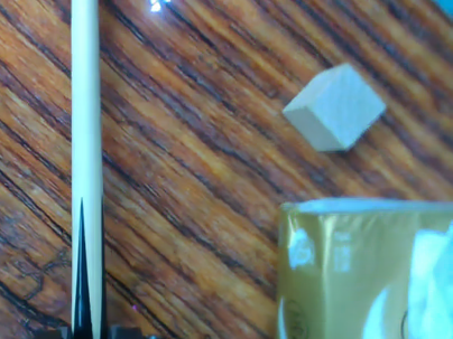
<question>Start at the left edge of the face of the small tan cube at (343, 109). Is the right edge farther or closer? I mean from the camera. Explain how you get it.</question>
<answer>Normal (right, down, forward): x=0.30, y=0.01, z=-0.95
Result: Farther.</answer>
